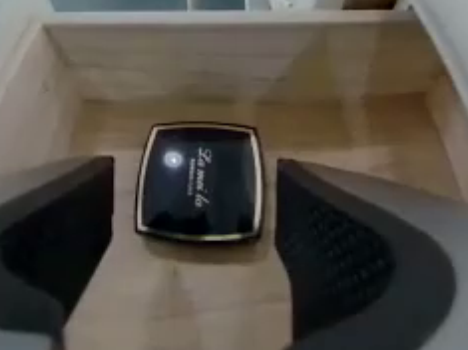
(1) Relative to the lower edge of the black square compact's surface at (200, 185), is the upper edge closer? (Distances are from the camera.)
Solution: no
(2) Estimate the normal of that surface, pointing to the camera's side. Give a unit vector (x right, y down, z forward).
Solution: x=0.07, y=-0.18, z=-0.98
